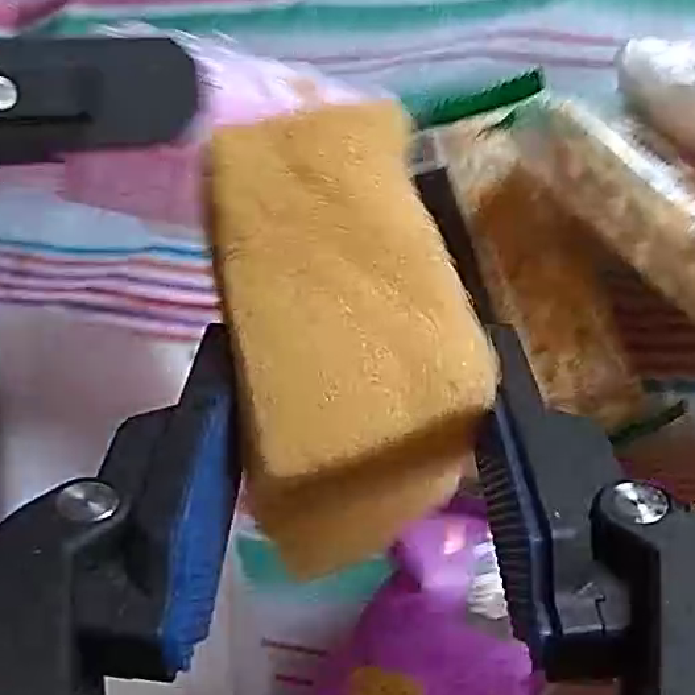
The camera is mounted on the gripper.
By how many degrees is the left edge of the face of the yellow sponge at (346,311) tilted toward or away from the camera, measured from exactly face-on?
1 degree away

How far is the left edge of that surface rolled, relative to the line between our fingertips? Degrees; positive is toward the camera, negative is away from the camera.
-1

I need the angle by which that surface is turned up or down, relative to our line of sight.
29 degrees up

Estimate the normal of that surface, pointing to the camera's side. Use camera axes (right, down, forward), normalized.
x=-0.02, y=-0.44, z=-0.90

